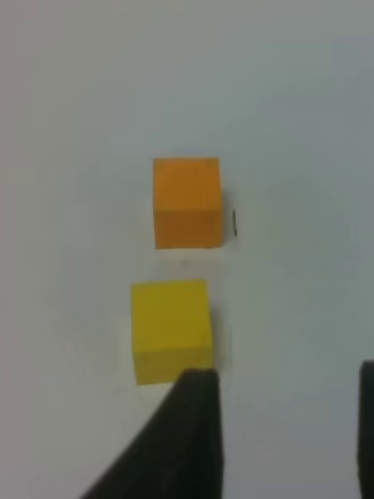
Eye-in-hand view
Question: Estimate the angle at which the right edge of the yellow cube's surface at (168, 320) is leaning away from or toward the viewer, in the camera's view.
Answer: 0 degrees

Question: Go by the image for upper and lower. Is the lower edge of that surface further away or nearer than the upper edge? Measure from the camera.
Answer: nearer

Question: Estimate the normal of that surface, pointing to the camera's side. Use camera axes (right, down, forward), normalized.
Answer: [0.02, -0.53, -0.85]

